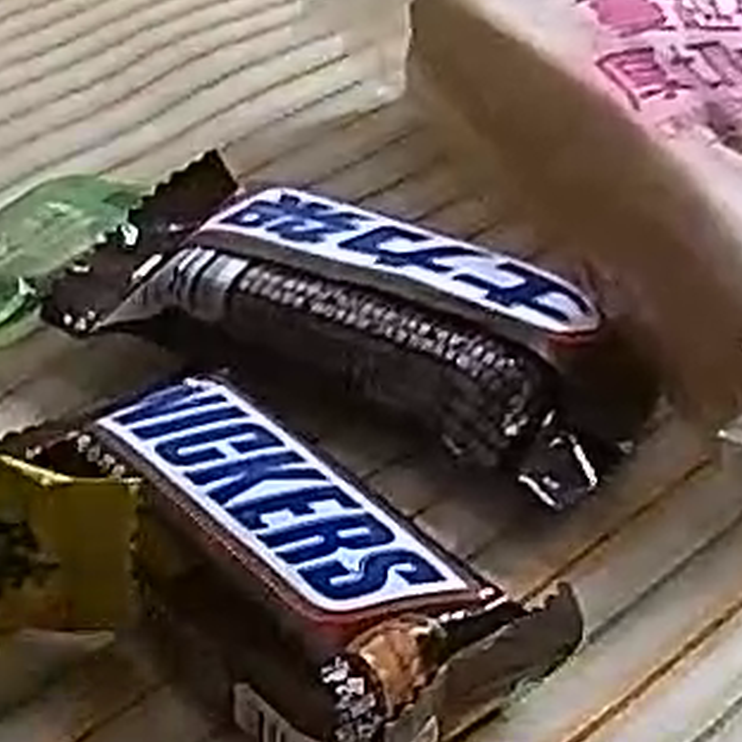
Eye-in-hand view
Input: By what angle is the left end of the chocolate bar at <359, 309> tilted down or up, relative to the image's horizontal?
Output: 20° up
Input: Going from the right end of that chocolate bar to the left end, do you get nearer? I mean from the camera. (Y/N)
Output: N
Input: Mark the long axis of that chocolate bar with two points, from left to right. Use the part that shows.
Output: <70, 213> and <645, 419>
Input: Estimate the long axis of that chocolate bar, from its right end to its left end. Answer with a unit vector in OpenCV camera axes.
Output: (-0.88, -0.34, 0.34)
